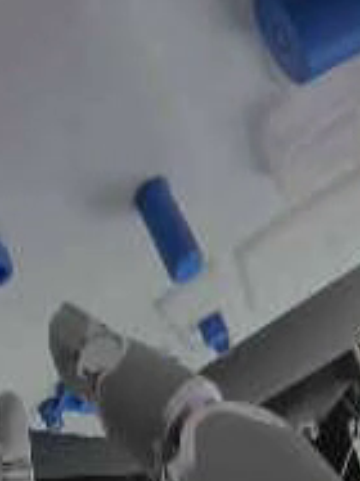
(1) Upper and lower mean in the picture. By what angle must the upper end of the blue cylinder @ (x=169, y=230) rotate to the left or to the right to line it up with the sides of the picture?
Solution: Turn it right by 27 degrees
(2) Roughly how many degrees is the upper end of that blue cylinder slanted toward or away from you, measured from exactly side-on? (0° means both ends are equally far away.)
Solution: Away by 34 degrees
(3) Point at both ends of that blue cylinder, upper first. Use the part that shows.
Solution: (x=144, y=183) and (x=192, y=277)
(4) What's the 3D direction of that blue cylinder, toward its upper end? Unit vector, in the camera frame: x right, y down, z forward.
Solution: (-0.45, -0.72, 0.53)
